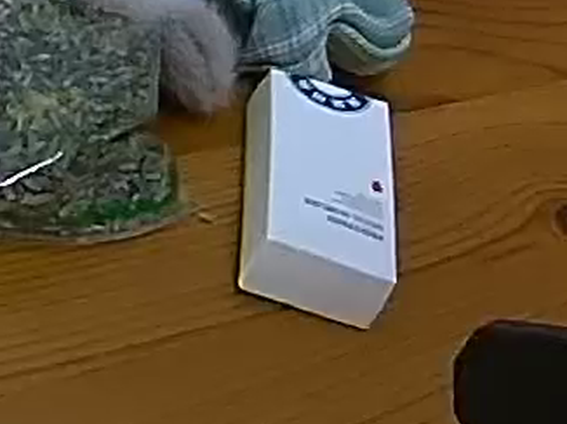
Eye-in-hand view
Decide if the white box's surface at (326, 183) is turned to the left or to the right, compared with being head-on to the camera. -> Right.
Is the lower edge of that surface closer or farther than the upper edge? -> Closer.
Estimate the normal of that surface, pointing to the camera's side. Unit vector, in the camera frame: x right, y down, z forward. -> (0.35, -0.71, -0.61)
